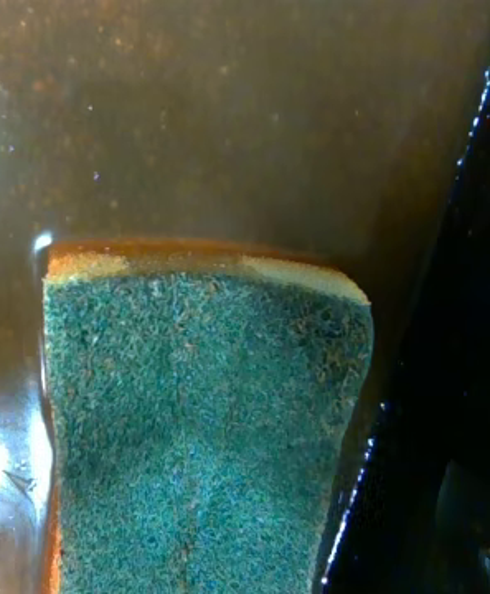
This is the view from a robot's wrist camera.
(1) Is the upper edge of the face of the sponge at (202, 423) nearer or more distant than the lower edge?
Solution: nearer
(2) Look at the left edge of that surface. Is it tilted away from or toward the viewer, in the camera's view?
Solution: toward
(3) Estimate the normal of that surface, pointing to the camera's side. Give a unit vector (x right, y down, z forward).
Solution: x=0.24, y=0.28, z=-0.93
